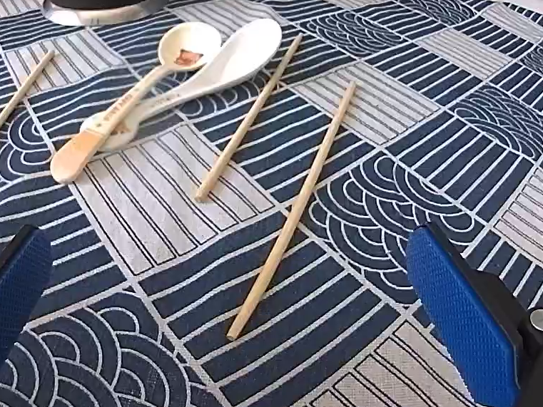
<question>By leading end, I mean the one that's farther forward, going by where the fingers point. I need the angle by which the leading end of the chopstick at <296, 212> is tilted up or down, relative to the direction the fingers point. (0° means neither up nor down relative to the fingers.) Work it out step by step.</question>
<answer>Ends: upper <353, 80>; lower <232, 340>
Axis, lower to upper (right, down, forward): [0.35, -0.66, 0.67]
Fingers: [-0.10, -0.46, 0.88]
Result: 18 degrees up</answer>
